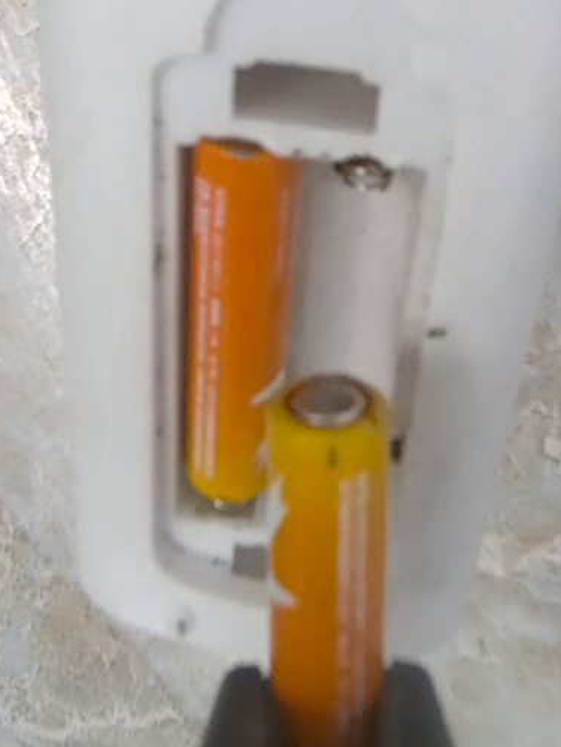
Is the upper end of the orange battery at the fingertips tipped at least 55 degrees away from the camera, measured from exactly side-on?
No
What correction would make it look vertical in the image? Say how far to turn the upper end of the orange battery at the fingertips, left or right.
Turn it 4 degrees left
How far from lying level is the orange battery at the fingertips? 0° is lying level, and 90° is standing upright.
23 degrees
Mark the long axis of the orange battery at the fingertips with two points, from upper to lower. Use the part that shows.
x=248, y=142 and x=225, y=504
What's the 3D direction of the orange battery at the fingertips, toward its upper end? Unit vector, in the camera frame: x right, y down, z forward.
[0.07, -0.73, -0.68]
